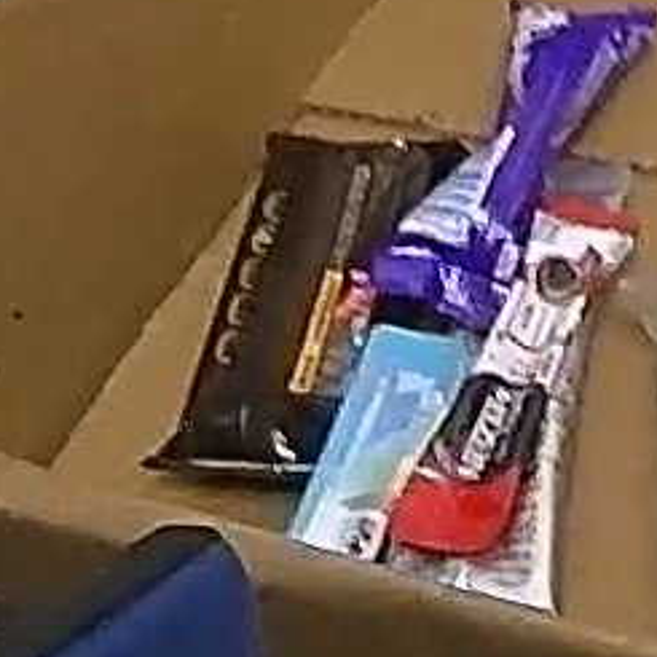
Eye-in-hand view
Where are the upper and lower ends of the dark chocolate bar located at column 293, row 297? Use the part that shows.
column 371, row 97 and column 219, row 498
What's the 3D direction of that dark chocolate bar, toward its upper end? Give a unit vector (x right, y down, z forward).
(0.26, -0.72, 0.64)
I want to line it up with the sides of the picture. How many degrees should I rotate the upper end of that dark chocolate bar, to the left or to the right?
turn it to the left by 21 degrees
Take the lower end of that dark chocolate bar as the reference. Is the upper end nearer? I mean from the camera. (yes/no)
no
